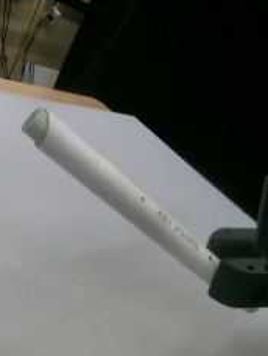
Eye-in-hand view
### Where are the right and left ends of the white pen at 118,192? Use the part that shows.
217,275 and 28,117

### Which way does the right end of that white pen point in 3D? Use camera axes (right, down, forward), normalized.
[0.65, 0.58, 0.49]

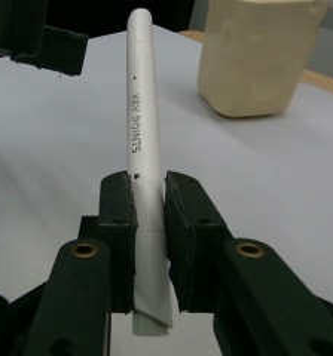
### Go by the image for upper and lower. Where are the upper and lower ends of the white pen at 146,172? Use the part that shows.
136,9 and 155,334

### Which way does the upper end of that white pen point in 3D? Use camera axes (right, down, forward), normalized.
[-0.08, -0.86, 0.51]

